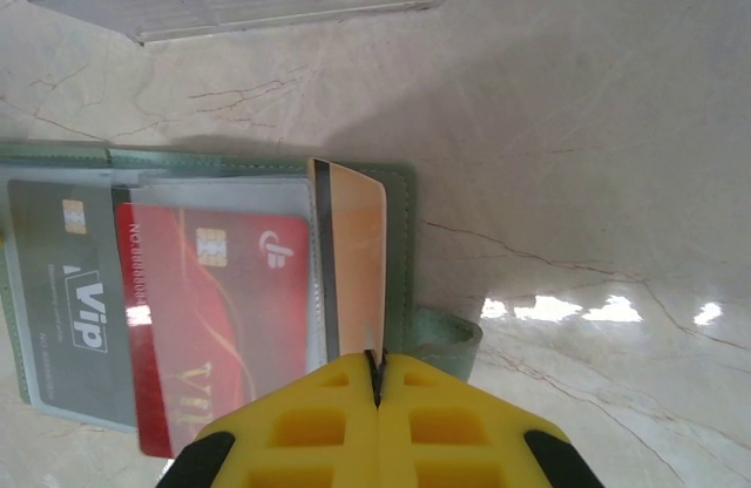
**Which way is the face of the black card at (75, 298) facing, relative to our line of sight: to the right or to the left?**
To the left

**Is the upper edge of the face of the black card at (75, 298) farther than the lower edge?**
No

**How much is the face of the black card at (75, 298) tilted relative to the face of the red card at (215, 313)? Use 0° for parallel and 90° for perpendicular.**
3°

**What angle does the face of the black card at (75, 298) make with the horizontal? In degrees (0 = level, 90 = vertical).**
3°

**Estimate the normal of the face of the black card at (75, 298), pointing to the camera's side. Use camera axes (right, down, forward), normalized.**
[-0.29, 0.27, -0.92]

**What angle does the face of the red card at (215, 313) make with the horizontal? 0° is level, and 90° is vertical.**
3°

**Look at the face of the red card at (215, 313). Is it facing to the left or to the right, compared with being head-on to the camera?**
To the left

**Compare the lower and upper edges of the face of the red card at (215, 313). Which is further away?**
The lower edge

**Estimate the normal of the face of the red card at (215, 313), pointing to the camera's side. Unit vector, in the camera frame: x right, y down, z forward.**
[-0.24, 0.27, -0.93]

